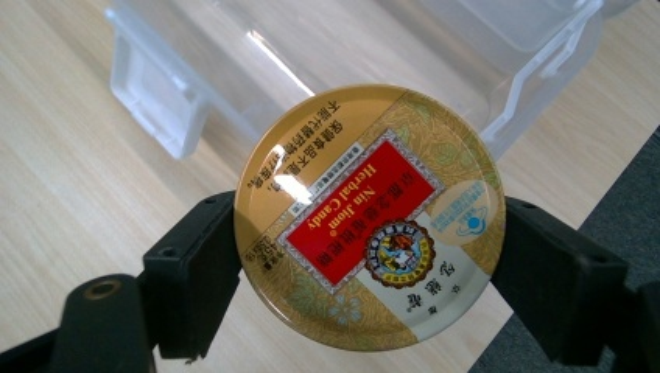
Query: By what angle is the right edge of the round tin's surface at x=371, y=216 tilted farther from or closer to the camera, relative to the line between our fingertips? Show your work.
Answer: Normal (right, down, forward): [-0.02, 0.01, -1.00]
Line between the fingertips: [1.00, 0.01, 0.01]
Result: Closer by 2°.
